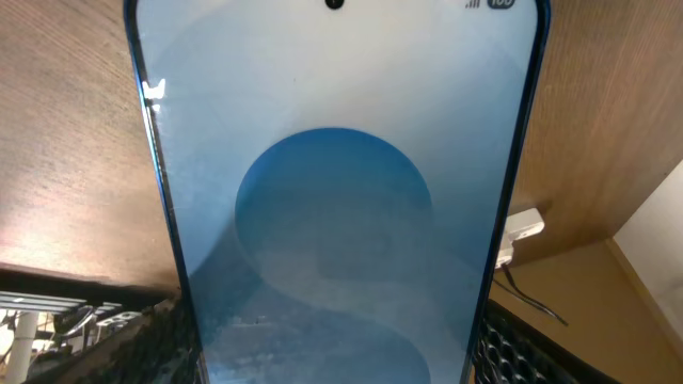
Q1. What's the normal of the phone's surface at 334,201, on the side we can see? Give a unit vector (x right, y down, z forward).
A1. (0.02, 0.34, -0.94)

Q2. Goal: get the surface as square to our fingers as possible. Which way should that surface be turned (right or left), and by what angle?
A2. Turn it 2° left

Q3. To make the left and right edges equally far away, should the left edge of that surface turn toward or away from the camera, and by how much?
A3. 0°

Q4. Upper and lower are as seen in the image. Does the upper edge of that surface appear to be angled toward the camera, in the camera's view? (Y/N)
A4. Y

